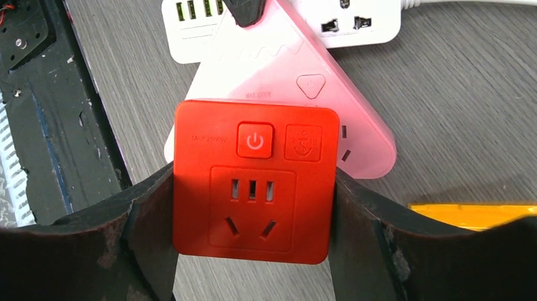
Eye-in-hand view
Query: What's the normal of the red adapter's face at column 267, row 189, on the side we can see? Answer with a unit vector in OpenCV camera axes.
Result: (-0.02, 0.11, -0.99)
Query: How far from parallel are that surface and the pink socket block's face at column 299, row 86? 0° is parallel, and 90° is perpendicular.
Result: 20 degrees
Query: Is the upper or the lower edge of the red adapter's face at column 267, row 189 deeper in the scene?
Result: Lower
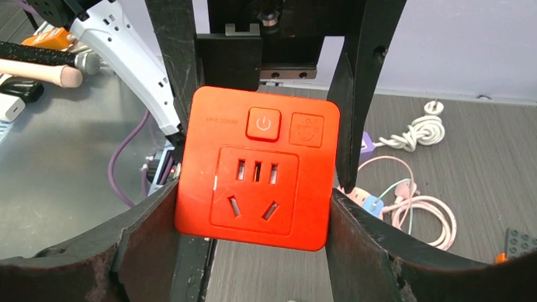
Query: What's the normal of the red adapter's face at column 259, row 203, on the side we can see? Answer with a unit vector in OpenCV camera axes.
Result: (0.02, -0.13, -0.99)
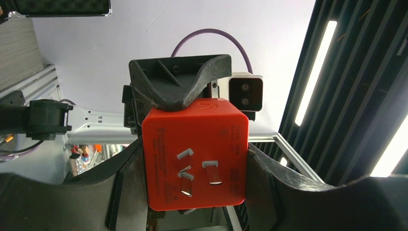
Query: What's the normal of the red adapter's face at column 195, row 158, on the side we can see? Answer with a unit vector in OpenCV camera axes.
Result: (0.11, 0.21, -0.97)
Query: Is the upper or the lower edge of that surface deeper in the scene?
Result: Lower
